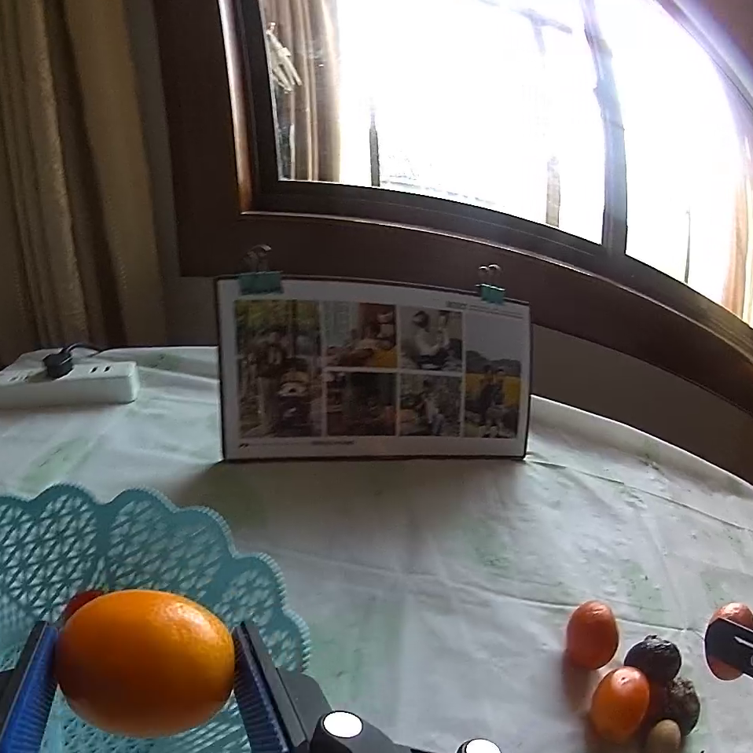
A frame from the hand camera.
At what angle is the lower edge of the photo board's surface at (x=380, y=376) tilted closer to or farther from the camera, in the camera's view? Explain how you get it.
Normal (right, down, forward): [0.38, 0.07, -0.92]
Result: farther from the camera by 4 degrees
